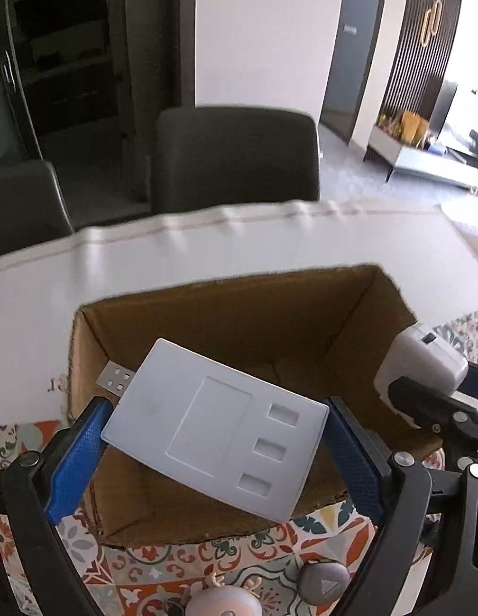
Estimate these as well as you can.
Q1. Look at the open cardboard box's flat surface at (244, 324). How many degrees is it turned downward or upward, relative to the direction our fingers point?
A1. 38° downward.

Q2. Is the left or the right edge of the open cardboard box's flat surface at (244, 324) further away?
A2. The right edge.

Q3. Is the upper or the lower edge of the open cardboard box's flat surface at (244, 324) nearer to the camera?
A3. The upper edge.

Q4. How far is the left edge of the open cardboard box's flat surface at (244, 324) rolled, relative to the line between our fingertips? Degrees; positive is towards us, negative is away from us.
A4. 12

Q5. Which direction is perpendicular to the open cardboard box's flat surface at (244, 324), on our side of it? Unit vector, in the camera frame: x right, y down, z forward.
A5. (0.26, 0.76, -0.59)

